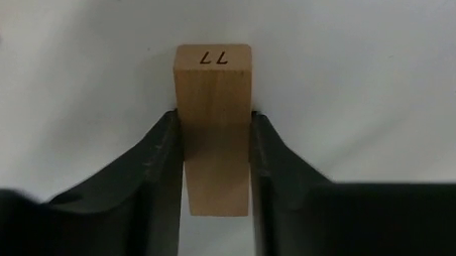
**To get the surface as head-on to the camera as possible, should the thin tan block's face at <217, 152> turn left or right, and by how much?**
turn it 8 degrees right

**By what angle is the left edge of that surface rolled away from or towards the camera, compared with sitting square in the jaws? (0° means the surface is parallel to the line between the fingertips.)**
4 degrees away from the camera

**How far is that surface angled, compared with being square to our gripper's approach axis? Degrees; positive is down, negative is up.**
-18

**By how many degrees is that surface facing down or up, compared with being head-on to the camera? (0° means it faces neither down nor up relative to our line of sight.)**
44 degrees down

